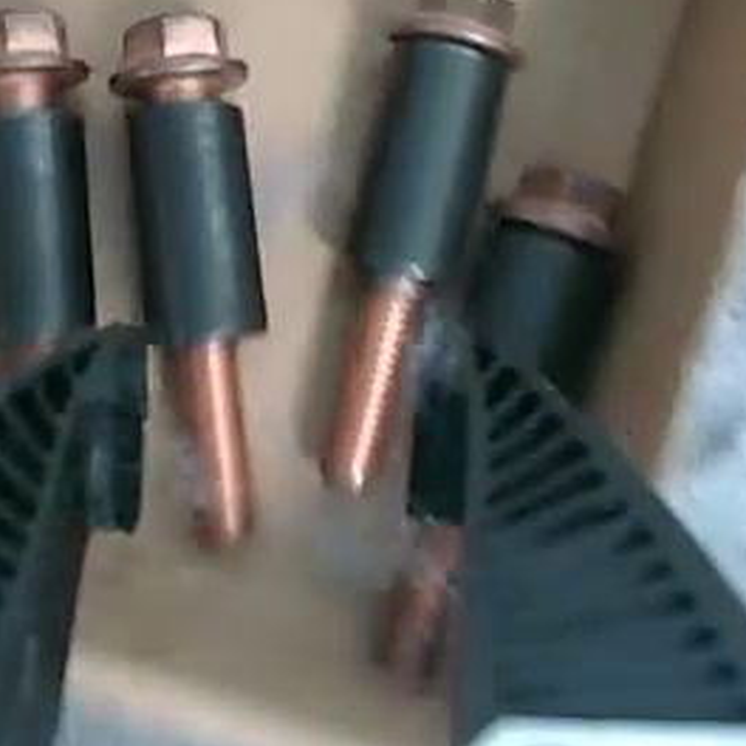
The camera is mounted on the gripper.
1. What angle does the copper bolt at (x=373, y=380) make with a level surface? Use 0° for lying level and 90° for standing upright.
4°
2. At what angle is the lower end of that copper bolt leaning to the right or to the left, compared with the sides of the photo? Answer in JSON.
{"direction": "left", "degrees": 14}
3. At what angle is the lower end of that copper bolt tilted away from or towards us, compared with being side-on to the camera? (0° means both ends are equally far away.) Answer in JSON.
{"direction": "away", "degrees": 4}
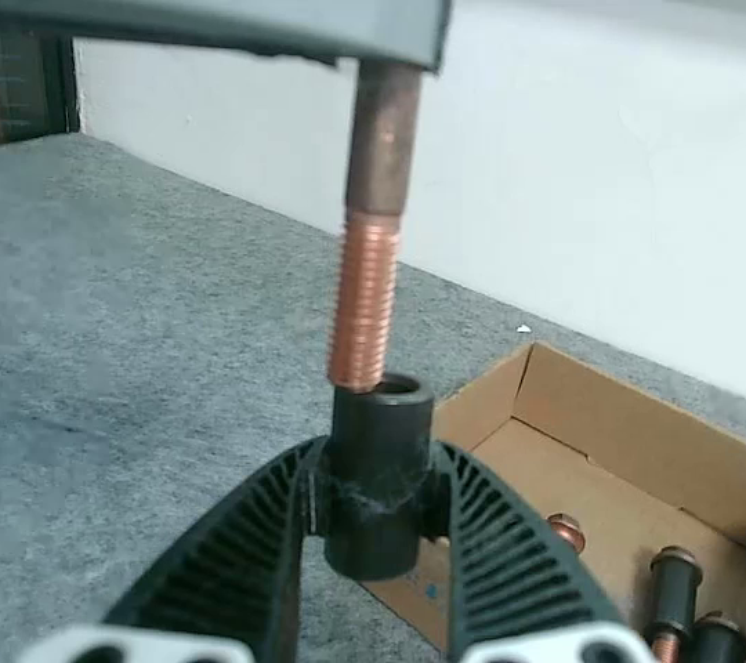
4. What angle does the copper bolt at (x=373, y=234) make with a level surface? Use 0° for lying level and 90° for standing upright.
81°
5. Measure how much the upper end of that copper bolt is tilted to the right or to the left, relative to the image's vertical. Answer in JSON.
{"direction": "right", "degrees": 6}
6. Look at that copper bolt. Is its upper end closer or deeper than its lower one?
closer
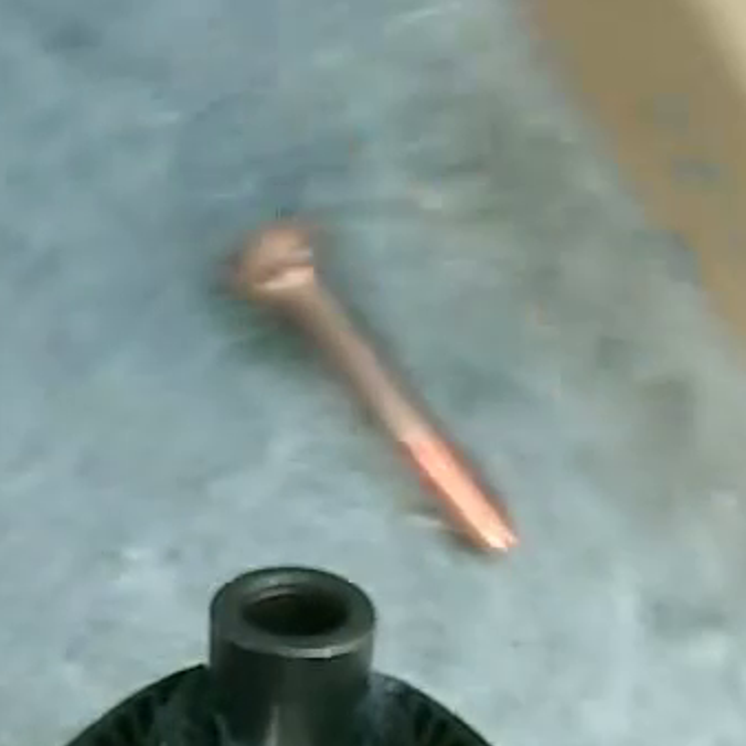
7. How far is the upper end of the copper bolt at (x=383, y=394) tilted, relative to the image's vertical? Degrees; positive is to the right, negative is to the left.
-38
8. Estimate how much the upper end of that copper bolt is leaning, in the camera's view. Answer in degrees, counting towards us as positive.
3
